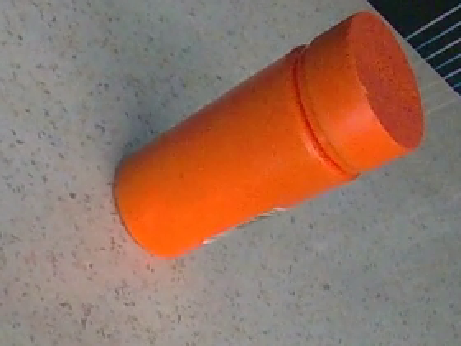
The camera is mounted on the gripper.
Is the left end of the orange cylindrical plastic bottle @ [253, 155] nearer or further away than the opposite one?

further away

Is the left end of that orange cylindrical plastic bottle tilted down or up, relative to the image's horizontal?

down

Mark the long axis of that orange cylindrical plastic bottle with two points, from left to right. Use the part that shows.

[122, 220] and [413, 75]

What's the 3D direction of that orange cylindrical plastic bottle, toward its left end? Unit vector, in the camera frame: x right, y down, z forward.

x=-0.80, y=0.36, z=0.48

